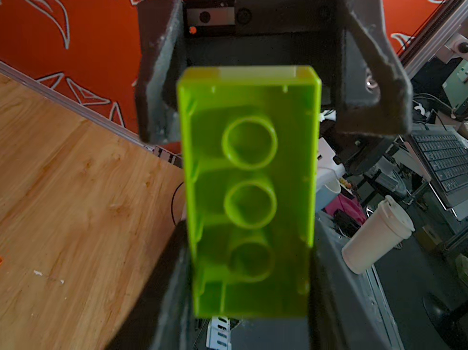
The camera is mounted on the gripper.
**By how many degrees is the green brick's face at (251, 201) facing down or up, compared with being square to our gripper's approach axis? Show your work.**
Normal (right, down, forward): [-0.04, 0.51, -0.86]
Fingers: [0.04, -0.72, 0.69]
Result: up by 15 deg

